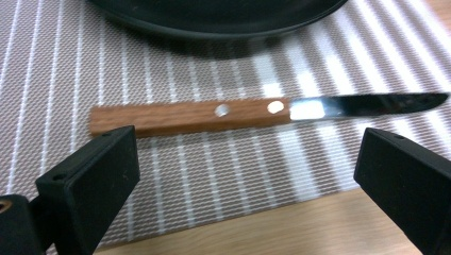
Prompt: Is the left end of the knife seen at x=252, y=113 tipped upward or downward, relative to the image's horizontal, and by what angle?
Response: Downward by 4°

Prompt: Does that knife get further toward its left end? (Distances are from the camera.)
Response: No

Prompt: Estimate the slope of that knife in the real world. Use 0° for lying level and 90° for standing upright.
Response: 5°

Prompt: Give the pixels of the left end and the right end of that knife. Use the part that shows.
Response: x=88, y=124 and x=448, y=99

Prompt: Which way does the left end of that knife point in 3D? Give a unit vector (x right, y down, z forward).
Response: [-0.97, 0.08, -0.21]

